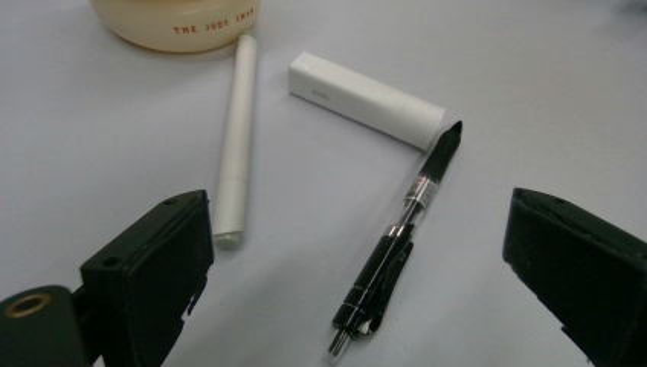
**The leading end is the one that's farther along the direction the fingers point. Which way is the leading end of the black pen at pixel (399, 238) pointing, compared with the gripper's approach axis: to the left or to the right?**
right

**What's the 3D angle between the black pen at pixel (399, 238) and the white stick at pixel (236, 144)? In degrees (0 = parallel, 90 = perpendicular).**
34°

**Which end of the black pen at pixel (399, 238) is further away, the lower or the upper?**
upper

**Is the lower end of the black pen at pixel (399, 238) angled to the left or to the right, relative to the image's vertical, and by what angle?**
27° left

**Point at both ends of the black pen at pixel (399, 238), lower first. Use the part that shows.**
(337, 360) and (458, 120)

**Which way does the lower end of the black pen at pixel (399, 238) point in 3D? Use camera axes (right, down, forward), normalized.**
(-0.51, 0.67, -0.54)

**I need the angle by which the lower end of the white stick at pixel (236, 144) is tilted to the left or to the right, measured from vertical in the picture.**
7° left

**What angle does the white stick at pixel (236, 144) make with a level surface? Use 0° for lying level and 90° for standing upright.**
1°

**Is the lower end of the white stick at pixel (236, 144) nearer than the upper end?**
yes

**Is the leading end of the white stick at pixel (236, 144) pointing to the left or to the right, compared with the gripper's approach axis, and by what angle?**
5° left

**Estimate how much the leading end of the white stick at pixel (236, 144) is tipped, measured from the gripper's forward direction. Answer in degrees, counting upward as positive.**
37

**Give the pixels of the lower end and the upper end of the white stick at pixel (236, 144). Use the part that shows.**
(225, 250) and (249, 34)

